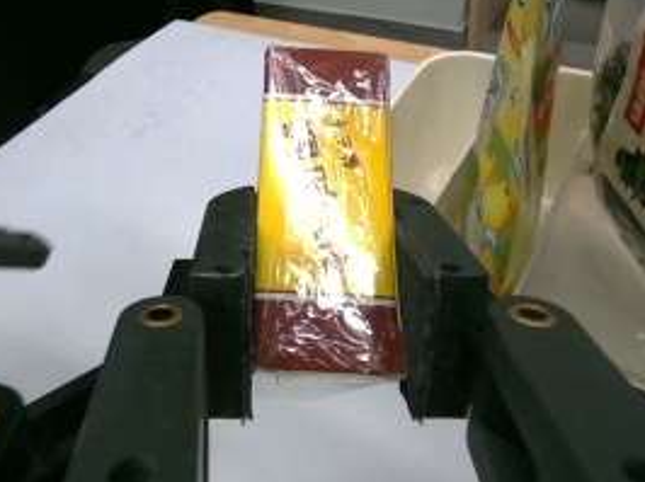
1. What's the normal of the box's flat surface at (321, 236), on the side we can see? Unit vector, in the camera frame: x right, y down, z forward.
x=0.06, y=-0.35, z=-0.94
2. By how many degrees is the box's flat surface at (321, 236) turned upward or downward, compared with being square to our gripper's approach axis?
42° up.
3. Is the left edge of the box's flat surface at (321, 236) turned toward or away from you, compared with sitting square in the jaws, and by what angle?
2° away.
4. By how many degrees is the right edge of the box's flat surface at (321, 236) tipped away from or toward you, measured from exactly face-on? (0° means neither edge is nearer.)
4° away.
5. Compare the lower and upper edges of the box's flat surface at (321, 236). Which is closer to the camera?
Lower.
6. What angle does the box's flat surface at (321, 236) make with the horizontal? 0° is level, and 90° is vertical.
21°.
